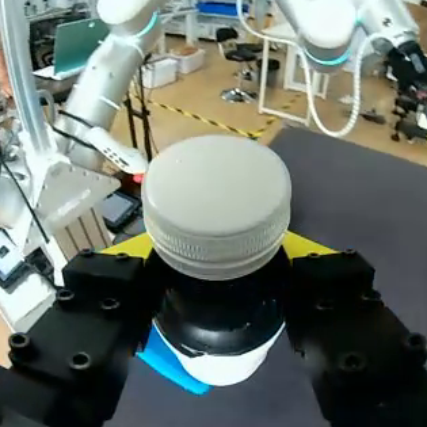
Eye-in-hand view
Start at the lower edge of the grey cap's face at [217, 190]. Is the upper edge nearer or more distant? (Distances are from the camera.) more distant
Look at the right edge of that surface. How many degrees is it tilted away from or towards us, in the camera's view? 2° towards
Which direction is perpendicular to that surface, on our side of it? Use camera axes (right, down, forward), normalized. x=-0.03, y=-0.55, z=-0.84
